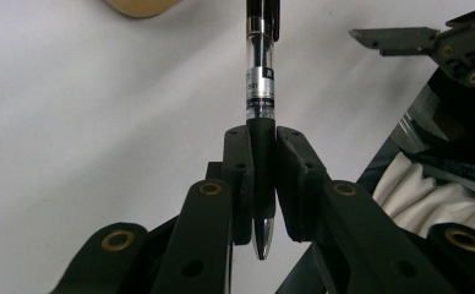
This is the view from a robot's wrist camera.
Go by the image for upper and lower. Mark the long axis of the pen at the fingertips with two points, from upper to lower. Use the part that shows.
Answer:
259,0 and 265,259
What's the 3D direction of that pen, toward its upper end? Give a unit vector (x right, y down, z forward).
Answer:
[-0.02, -1.00, -0.01]
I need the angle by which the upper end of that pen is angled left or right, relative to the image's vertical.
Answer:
Left by 1 deg.
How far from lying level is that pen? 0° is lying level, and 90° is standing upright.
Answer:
8 deg.
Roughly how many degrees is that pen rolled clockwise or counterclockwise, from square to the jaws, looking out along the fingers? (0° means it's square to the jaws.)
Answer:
Counterclockwise by 1 deg.
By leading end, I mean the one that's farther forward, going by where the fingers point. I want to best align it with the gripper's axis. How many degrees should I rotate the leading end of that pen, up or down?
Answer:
Turn it down by 73 deg.
